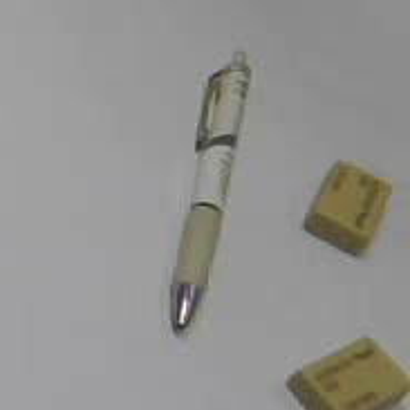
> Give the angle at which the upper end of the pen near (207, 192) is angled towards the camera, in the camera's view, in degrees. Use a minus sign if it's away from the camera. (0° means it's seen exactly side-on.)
-43
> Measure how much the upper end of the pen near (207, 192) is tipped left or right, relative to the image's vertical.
right by 11°
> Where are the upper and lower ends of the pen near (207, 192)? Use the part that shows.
(235, 51) and (181, 333)
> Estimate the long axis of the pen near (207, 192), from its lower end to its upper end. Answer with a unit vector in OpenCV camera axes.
[0.14, -0.74, 0.66]
